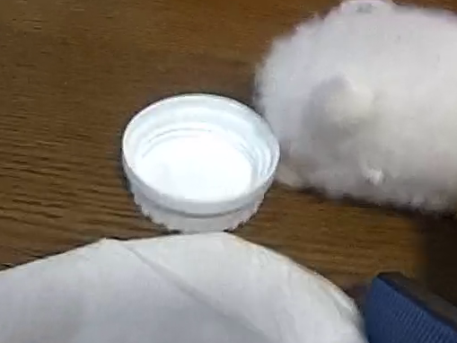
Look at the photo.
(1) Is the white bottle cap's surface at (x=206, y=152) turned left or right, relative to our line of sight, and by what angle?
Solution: right by 4 deg
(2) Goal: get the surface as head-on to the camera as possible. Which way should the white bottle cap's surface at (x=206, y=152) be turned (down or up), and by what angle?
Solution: turn it down by 45 deg
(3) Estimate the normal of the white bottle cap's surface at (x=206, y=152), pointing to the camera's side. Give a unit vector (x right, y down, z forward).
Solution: (0.07, -0.69, -0.72)
